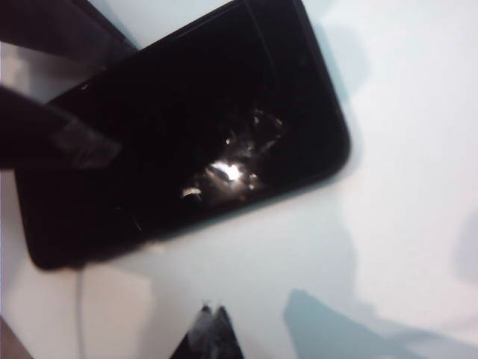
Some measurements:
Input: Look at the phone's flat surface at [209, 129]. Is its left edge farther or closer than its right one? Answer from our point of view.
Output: Farther
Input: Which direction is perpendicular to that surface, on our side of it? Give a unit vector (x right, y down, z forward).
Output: (-0.33, -0.01, -0.94)
